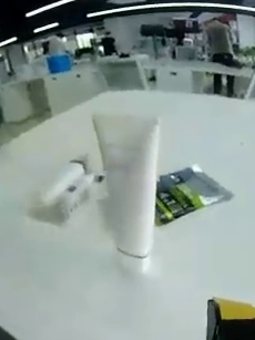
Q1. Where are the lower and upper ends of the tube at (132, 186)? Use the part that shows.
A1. (134, 261) and (126, 110)

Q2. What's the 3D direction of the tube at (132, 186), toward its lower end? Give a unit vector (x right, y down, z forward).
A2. (0.06, 0.90, 0.44)

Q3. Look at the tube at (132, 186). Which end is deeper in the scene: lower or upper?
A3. the lower end

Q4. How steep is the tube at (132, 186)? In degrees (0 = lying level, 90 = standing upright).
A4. 86 degrees

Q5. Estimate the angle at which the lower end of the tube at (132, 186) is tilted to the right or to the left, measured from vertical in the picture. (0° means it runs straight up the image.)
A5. 3 degrees to the right

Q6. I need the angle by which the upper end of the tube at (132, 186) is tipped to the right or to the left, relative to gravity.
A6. 1 degree to the right

